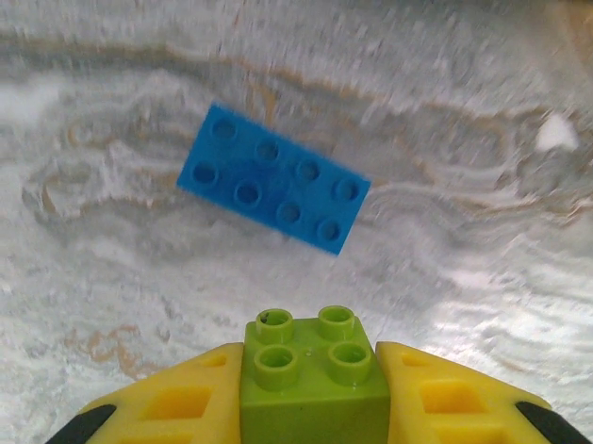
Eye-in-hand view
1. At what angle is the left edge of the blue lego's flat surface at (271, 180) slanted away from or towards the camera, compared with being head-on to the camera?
2 degrees towards
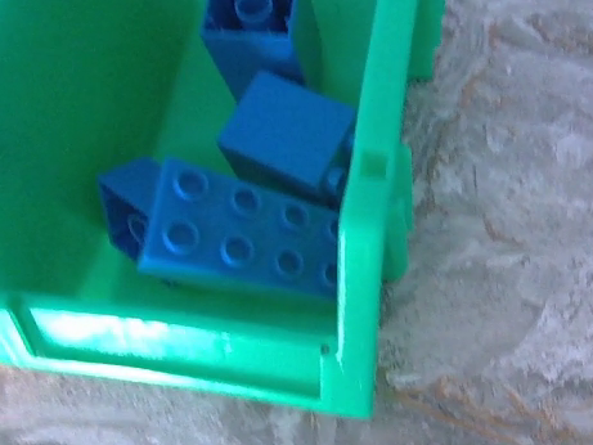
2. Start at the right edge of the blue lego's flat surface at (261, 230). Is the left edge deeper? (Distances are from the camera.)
no
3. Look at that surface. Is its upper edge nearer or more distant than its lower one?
more distant
